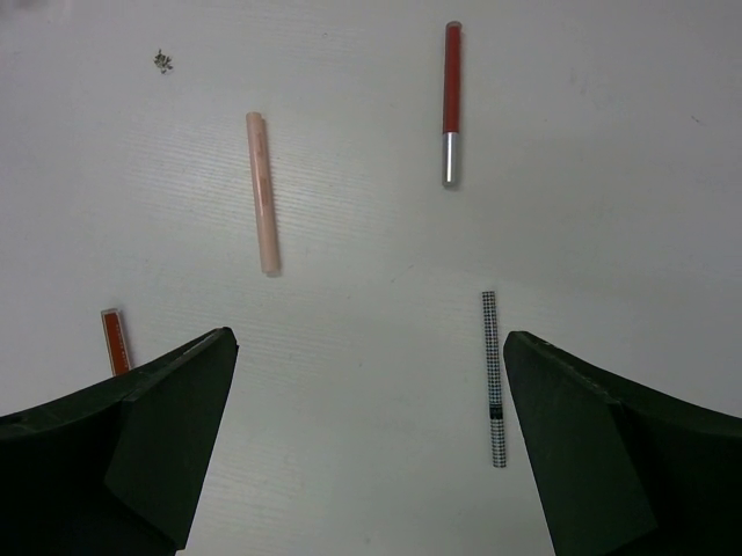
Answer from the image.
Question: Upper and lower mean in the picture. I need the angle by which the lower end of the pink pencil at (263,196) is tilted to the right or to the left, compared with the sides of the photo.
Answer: 5° right.

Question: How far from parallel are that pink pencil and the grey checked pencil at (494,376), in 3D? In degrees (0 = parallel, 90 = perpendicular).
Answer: 4°.

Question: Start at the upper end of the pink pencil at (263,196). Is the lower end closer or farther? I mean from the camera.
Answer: Closer.

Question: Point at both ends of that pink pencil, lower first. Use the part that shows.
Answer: (271,276) and (255,111)

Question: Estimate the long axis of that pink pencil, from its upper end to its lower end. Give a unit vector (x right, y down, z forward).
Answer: x=0.12, y=0.99, z=-0.09

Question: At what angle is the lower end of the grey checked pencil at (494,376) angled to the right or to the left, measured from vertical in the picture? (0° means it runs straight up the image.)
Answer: 4° right.

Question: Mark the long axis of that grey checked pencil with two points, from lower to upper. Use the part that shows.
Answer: (499,467) and (488,291)

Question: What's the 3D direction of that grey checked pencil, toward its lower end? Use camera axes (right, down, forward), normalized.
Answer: x=0.04, y=1.00, z=-0.08

